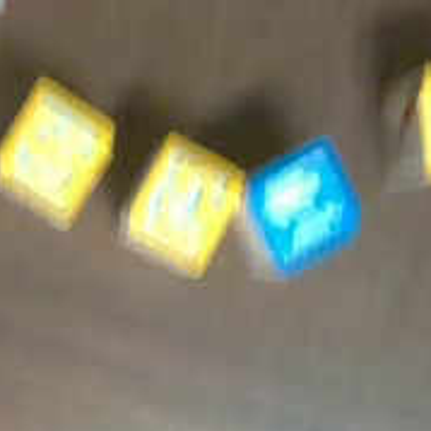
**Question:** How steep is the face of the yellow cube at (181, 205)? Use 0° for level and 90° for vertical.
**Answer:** 2 degrees

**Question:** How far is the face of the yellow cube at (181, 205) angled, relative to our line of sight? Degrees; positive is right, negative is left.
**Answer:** 14

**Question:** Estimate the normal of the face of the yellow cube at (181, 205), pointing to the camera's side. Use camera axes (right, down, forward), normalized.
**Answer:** [0.27, -0.04, -0.96]

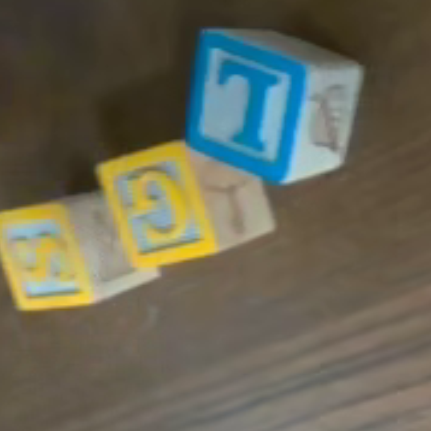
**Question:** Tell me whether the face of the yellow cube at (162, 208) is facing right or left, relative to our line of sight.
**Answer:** left

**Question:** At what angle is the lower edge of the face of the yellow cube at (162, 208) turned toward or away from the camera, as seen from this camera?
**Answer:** 14 degrees away from the camera

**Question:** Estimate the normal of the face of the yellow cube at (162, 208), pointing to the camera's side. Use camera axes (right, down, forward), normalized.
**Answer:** [-0.56, 0.20, -0.81]

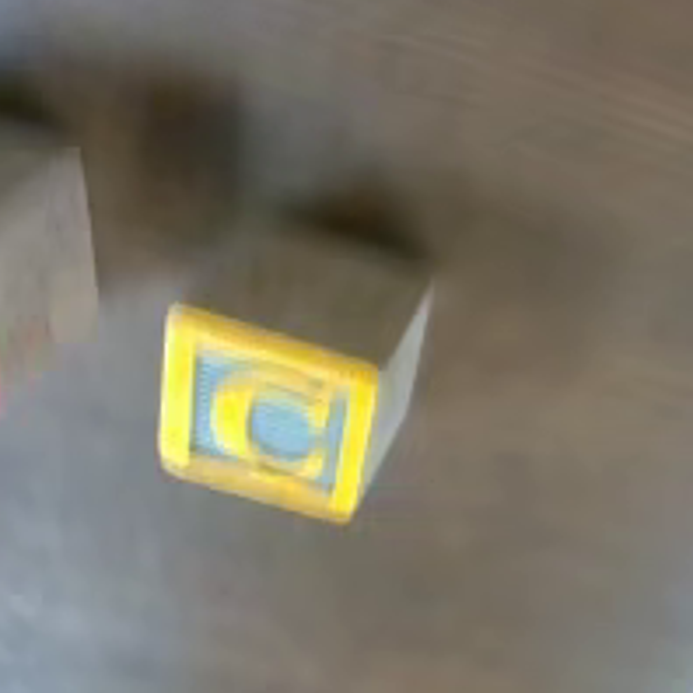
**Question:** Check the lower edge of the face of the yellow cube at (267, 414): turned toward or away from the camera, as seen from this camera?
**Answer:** away from the camera

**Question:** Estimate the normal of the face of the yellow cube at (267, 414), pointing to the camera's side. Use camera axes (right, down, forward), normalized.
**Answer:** [-0.30, 0.54, -0.79]

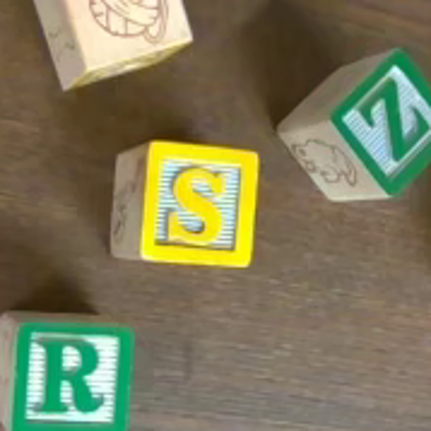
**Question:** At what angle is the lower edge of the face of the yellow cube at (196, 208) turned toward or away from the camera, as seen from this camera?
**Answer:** 2 degrees toward the camera

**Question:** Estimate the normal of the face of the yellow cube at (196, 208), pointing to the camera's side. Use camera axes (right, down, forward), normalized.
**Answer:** [0.39, -0.03, -0.92]

